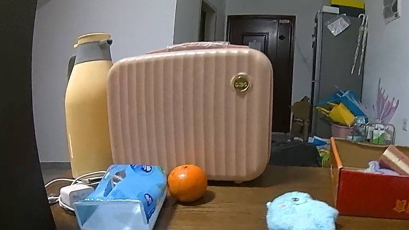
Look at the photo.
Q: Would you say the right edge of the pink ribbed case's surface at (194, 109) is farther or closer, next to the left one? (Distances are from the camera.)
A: Closer
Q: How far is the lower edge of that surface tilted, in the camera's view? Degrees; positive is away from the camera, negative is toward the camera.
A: 6
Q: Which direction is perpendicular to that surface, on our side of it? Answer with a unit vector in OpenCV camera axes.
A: x=-0.24, y=0.12, z=-0.96
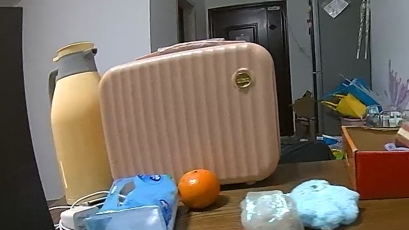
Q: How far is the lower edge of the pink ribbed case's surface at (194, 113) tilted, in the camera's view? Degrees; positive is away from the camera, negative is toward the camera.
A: 6
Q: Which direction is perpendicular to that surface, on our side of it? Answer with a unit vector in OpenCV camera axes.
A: x=-0.19, y=0.10, z=-0.98
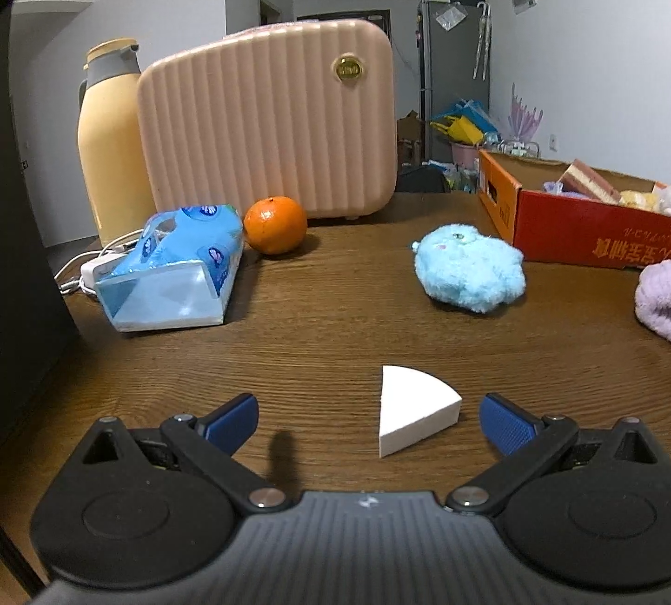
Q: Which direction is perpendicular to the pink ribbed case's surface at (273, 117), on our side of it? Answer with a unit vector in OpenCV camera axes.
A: x=-0.06, y=0.56, z=-0.83
